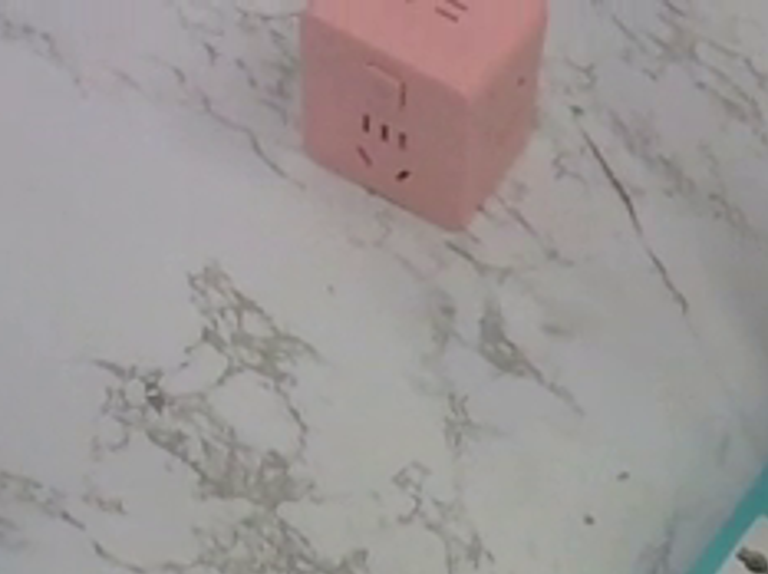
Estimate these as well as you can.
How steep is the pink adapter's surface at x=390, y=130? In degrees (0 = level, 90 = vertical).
90 degrees.
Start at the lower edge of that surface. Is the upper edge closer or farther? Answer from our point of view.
Closer.
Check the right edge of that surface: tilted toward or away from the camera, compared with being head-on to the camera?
Toward.
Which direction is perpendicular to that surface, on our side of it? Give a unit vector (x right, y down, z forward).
(-0.48, 0.64, -0.60)
